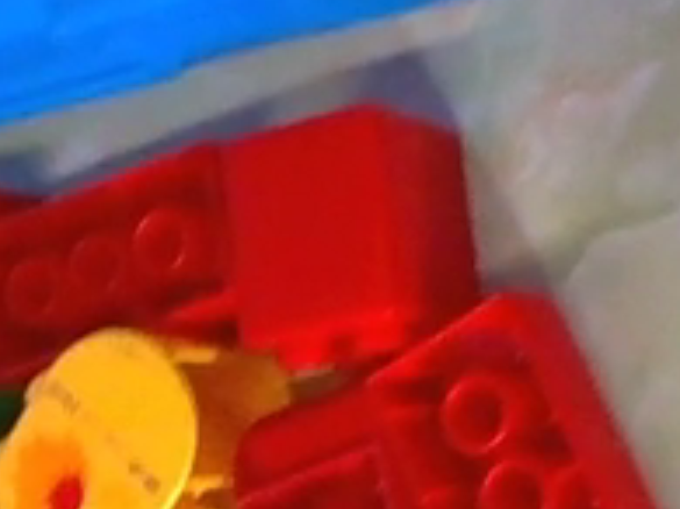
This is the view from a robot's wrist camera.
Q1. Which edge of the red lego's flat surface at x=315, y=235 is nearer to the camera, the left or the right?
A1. Right.

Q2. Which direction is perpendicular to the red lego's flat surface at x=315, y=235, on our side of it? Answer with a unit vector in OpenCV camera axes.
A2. (-0.55, -0.08, -0.83)

